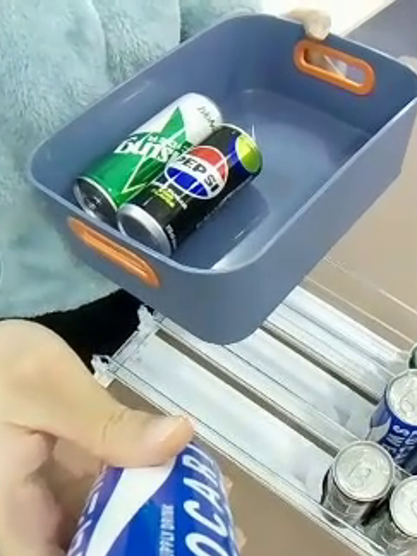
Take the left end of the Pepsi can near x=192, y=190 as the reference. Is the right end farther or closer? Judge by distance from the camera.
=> farther
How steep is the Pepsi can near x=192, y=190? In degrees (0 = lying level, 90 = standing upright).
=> 1°
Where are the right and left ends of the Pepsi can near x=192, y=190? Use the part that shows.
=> x=252, y=137 and x=134, y=243
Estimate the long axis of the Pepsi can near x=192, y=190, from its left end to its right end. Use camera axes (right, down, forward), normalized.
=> x=0.63, y=-0.65, z=0.42
